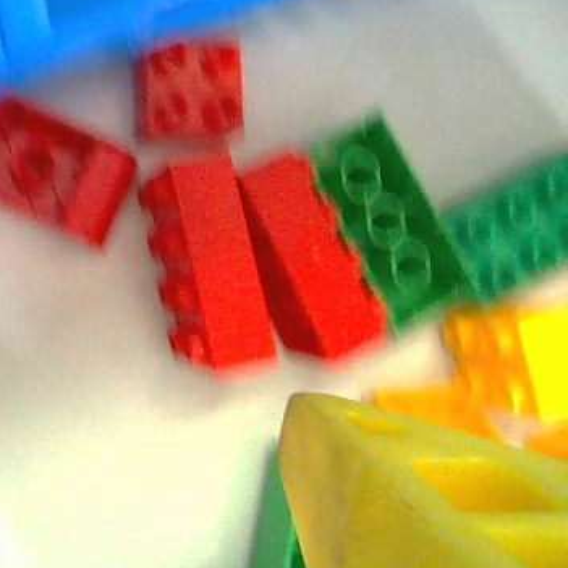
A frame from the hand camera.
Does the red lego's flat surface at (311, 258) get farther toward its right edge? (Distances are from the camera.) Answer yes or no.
yes
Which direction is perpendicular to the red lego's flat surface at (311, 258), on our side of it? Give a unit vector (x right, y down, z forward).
(0.41, 0.01, -0.91)
